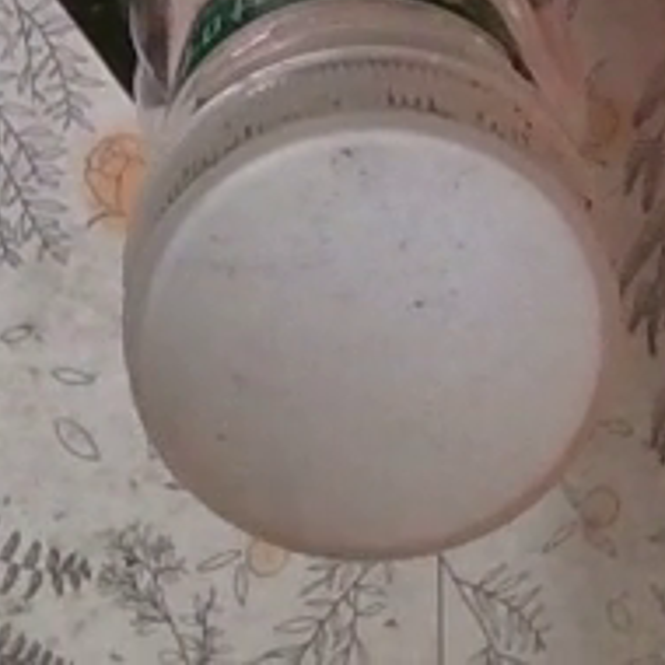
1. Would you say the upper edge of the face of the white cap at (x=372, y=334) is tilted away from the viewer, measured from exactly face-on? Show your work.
Normal (right, down, forward): x=0.04, y=0.53, z=-0.85
Result: no
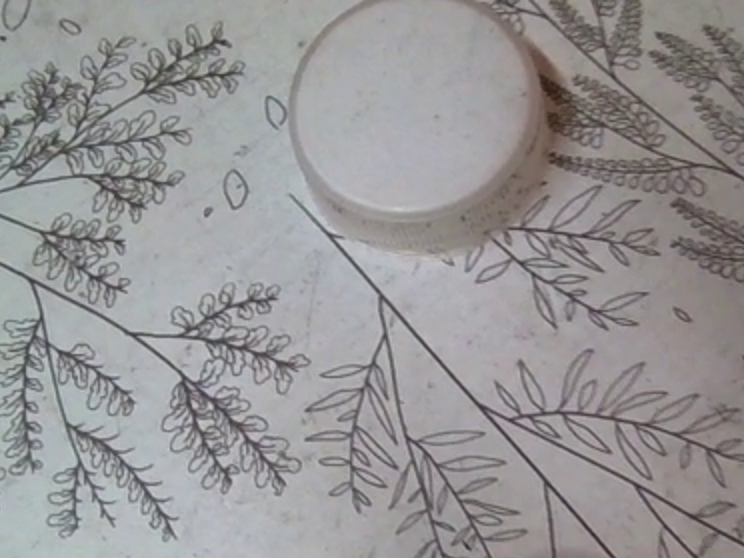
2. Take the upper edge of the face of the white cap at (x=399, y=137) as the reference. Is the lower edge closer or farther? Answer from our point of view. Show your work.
Normal (right, down, forward): x=-0.11, y=-0.39, z=-0.92
Result: closer
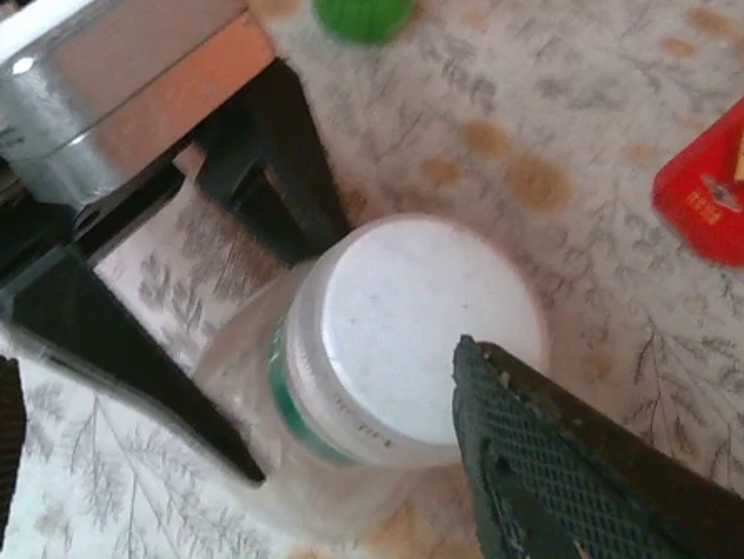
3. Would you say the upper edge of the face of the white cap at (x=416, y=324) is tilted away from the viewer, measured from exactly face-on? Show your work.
Normal (right, down, forward): x=0.28, y=-0.29, z=-0.91
Result: yes
